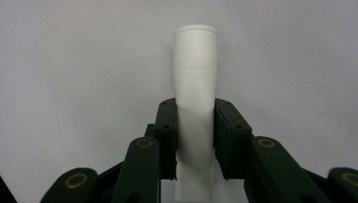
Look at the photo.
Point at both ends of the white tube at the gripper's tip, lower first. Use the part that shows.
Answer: (195,201) and (194,25)
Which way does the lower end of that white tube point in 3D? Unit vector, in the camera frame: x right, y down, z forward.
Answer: [0.01, 1.00, 0.02]
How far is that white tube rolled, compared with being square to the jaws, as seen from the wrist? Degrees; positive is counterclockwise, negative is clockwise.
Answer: 1
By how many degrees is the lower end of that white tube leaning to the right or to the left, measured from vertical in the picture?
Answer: 0°
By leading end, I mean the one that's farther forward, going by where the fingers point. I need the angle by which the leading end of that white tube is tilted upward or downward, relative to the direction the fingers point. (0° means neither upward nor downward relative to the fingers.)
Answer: 73° up
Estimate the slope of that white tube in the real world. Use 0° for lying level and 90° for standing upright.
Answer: 7°
